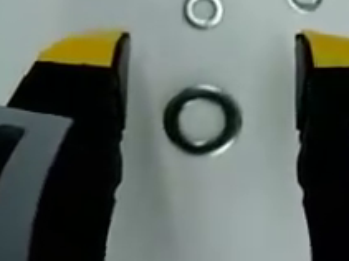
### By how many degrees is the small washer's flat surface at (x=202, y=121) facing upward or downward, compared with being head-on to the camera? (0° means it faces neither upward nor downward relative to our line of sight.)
Downward by 9 degrees.

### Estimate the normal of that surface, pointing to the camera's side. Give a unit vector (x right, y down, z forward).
[-0.12, 0.19, -0.97]

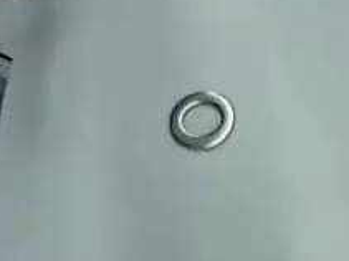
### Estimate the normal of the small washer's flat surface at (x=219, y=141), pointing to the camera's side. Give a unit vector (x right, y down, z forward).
[-0.22, -0.49, -0.84]

